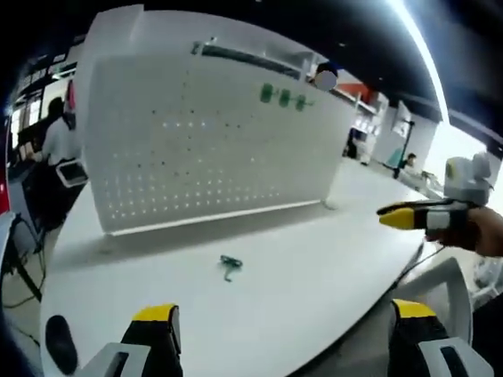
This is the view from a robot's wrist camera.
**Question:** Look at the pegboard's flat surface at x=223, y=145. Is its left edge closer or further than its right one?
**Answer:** closer

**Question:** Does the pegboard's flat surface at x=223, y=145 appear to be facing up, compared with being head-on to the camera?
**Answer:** no

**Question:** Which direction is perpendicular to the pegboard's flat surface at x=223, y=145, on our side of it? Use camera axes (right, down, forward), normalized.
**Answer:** x=0.46, y=0.42, z=-0.78

